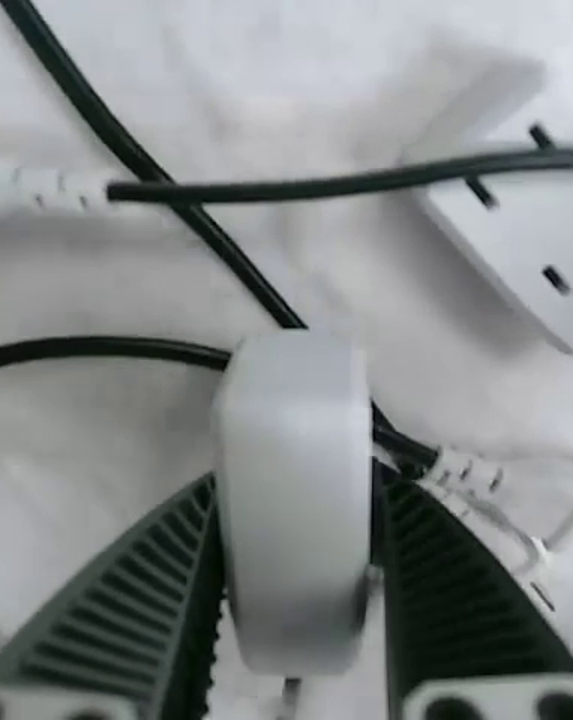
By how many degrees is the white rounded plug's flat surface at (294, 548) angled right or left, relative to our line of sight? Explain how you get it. Normal (right, down, forward): [-0.05, 0.43, -0.90]
Result: 3° left
